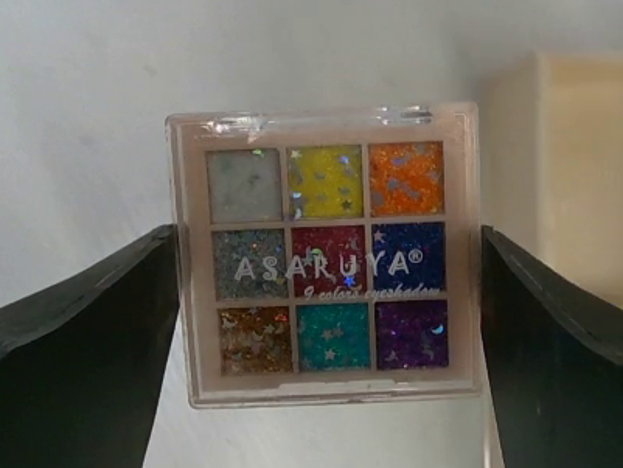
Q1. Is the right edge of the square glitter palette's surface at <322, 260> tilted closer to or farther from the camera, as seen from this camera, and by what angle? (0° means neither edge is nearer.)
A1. Closer by 2°.

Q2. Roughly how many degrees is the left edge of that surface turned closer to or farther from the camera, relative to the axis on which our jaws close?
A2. Closer by 2°.

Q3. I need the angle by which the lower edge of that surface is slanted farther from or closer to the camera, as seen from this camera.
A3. Farther by 9°.

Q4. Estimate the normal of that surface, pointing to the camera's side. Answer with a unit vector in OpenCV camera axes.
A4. [-0.05, 0.12, -0.99]

